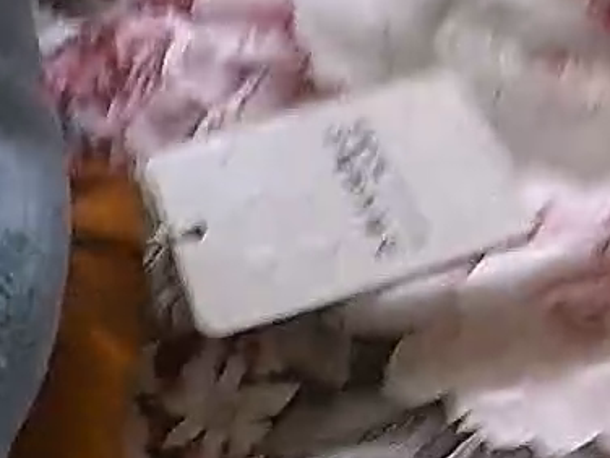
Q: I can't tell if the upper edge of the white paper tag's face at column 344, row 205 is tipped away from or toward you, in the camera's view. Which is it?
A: away
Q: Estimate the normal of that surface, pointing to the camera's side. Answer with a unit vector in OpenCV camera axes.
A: (-0.01, -0.56, -0.83)
